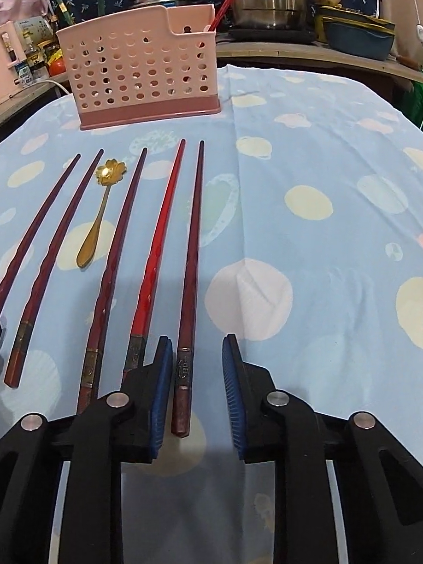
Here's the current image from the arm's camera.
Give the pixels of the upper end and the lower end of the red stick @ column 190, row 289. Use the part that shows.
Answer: column 202, row 141 and column 179, row 437
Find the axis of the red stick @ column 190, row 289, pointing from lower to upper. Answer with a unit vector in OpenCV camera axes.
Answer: (0.02, -0.81, 0.58)
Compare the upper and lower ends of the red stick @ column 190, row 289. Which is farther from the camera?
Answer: The upper end.
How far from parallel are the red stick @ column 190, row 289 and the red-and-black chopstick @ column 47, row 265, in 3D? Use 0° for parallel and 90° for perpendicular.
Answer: 2 deg.
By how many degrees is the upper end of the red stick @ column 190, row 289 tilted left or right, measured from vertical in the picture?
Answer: Right by 4 deg.
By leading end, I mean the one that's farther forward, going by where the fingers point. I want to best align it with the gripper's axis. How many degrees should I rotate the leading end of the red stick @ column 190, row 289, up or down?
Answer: Turn it down by 38 deg.
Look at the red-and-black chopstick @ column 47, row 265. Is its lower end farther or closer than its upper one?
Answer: Closer.
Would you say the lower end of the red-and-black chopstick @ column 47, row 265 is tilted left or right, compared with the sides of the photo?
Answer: Left.
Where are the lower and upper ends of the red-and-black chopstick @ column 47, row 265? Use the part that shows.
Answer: column 10, row 387 and column 102, row 150
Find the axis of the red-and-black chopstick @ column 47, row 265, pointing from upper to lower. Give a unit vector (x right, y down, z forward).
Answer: (0.02, 0.81, -0.58)
